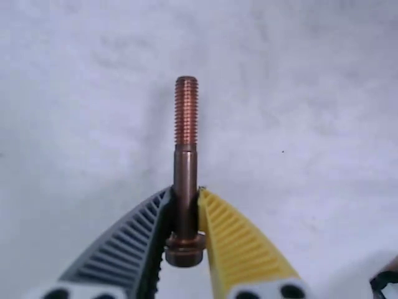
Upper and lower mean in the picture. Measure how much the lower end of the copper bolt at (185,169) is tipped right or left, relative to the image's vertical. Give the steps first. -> Ends: lower (184,266); upper (186,76)
Result: 0°
